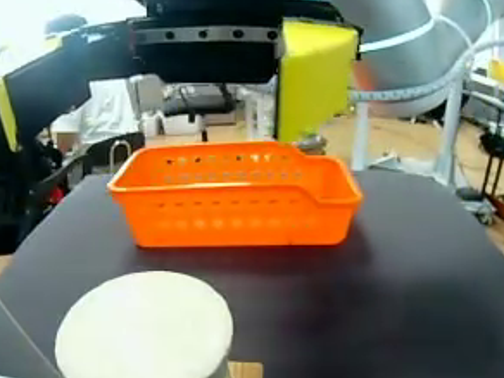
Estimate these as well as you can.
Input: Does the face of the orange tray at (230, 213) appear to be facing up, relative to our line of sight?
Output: No.
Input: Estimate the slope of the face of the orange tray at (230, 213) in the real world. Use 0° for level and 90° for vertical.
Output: 80 degrees.
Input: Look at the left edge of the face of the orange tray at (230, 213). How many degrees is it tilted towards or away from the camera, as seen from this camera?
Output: Away from the camera by 4 degrees.
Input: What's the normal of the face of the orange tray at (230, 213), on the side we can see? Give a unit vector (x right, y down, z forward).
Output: x=0.00, y=0.57, z=-0.82
